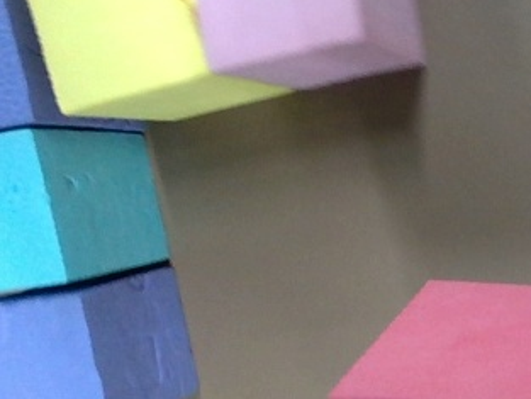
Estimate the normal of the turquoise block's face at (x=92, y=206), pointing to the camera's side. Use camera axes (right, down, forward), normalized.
x=0.86, y=-0.16, z=-0.48
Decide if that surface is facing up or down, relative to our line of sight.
Up.
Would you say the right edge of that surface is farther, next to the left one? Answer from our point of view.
Yes.
